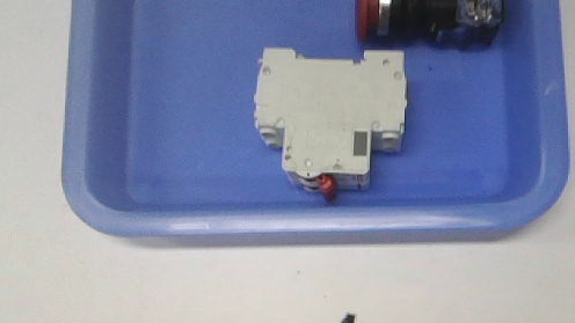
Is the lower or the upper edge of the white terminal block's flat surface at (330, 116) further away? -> the upper edge
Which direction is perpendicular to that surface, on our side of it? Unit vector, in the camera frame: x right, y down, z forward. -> [-0.14, -0.29, -0.95]
